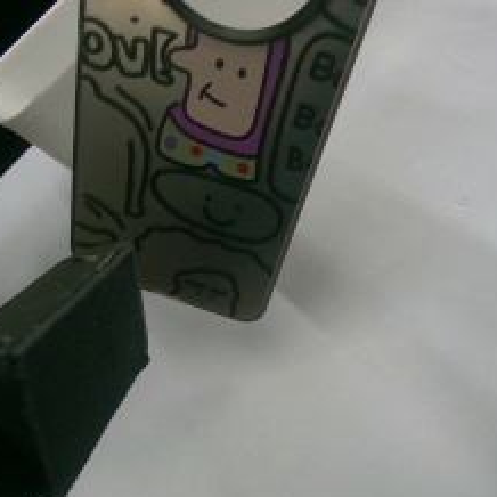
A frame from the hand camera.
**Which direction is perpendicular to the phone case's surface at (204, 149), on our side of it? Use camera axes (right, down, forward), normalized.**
[-0.24, 0.50, -0.83]

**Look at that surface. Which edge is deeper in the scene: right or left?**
the left edge

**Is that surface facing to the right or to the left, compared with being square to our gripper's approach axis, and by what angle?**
to the left by 7°

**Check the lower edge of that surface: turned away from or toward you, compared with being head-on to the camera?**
away from me

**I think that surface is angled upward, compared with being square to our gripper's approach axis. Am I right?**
nope

